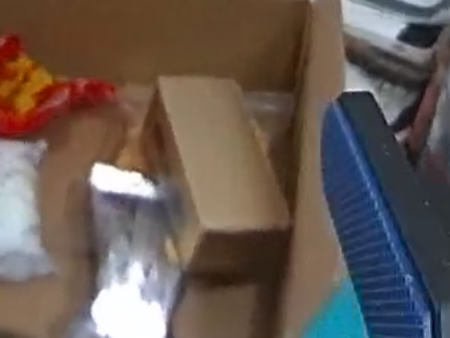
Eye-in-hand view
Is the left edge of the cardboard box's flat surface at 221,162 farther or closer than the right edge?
closer
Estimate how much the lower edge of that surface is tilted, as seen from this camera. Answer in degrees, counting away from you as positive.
-40
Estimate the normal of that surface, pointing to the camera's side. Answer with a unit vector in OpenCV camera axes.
x=0.23, y=-0.62, z=-0.74
